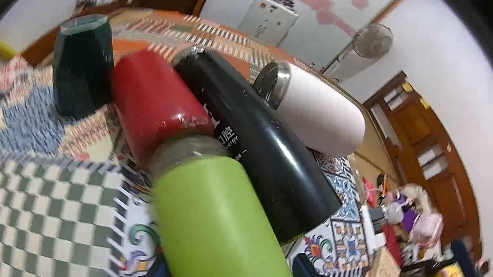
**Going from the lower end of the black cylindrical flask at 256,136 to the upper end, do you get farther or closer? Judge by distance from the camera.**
Farther

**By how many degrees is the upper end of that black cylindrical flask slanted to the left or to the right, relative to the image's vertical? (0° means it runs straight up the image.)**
To the left by 34°

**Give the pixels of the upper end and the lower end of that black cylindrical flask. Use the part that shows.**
191,51 and 312,229

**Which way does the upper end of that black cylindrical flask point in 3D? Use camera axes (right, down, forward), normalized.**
(-0.50, -0.78, 0.38)

